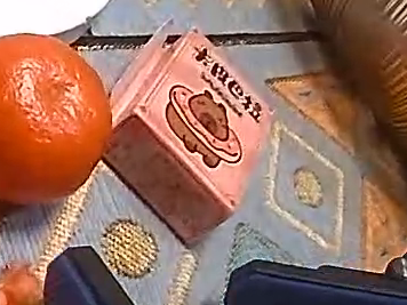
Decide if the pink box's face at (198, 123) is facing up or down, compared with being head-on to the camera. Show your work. Normal (right, down, forward): (0.66, -0.50, -0.56)
Result: Up
